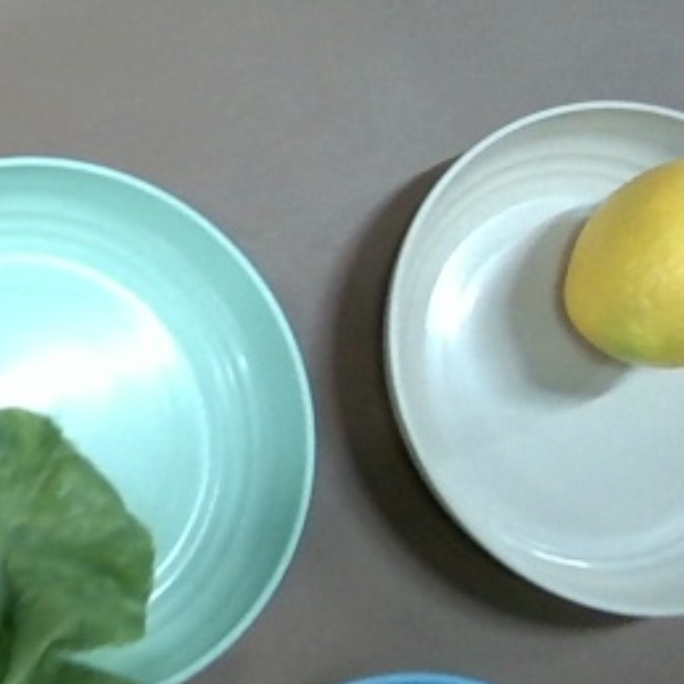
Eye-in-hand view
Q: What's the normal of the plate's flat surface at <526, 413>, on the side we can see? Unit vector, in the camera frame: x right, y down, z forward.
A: [0.52, -0.21, -0.83]
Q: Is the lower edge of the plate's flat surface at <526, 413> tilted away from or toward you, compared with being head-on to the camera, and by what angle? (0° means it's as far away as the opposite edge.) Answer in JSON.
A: {"direction": "toward", "degrees": 11}
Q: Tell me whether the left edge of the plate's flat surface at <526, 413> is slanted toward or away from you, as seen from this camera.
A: toward
